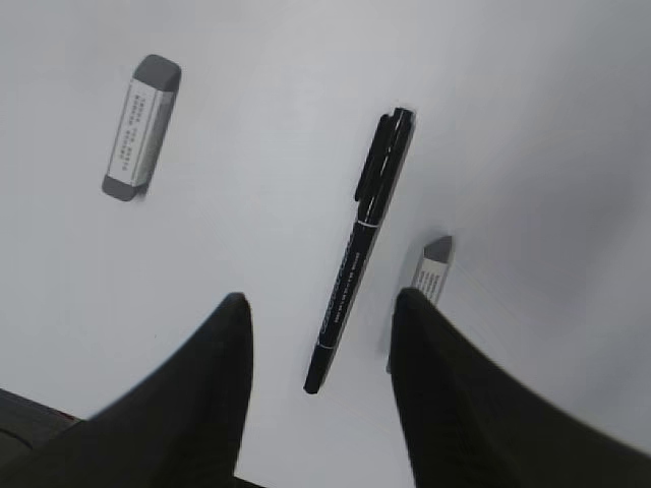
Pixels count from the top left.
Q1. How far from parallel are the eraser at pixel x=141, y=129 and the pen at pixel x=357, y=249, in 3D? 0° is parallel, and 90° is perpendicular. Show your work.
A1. Ends: upper x=162, y=57; lower x=121, y=200
Axis, lower to upper (right, down, forward): [0.36, -0.88, -0.30]
Other ends: upper x=402, y=108; lower x=311, y=394
Other axis, lower to upper: [0.26, -0.90, -0.34]
Result: 6°

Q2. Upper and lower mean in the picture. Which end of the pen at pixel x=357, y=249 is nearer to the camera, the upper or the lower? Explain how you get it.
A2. Ends: upper x=402, y=108; lower x=311, y=394
Axis, lower to upper (right, down, forward): [0.26, -0.90, -0.34]
Result: upper

